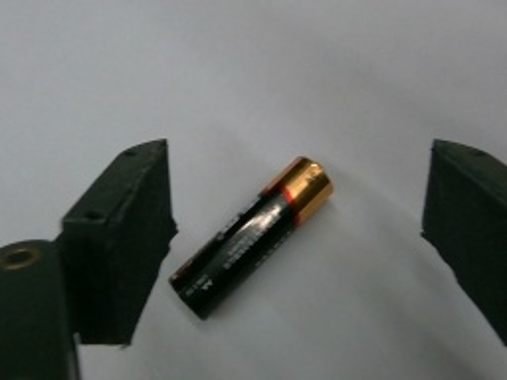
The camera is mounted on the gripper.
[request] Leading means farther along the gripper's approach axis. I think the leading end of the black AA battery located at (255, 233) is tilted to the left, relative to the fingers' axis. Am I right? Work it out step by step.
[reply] Ends: right (321, 167); left (185, 303)
Axis, left to right (right, down, forward): [0.71, -0.67, 0.24]
Fingers: [0.01, -0.41, 0.91]
Result: no
